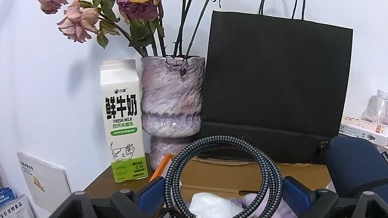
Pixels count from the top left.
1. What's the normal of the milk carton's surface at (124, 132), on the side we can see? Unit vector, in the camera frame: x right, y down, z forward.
x=0.40, y=0.23, z=-0.89
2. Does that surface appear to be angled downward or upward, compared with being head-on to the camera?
Down.
